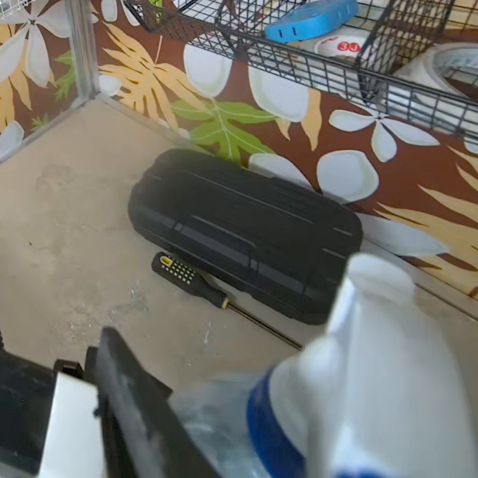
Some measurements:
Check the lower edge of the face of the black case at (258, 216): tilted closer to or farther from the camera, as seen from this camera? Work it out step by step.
Normal (right, down, forward): (0.14, -0.57, -0.81)
Result: closer to the camera
